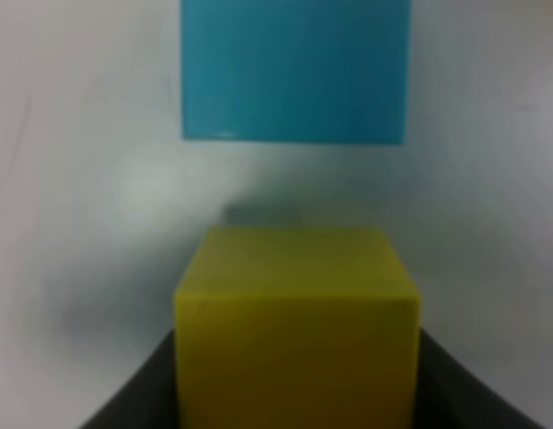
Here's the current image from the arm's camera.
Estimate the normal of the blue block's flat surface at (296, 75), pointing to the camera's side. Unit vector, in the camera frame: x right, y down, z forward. [-0.01, 0.08, -1.00]
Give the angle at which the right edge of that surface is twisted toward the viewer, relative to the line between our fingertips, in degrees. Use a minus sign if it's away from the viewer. 4
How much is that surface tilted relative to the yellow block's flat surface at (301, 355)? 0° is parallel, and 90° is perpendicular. 9°
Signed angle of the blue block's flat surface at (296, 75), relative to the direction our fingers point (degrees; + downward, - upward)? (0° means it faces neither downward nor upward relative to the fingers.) -18
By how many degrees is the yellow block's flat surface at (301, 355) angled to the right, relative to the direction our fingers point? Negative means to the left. -4
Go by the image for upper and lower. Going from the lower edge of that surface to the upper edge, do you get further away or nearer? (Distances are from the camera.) nearer
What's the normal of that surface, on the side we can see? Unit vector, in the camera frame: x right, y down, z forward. [-0.02, 0.24, -0.97]
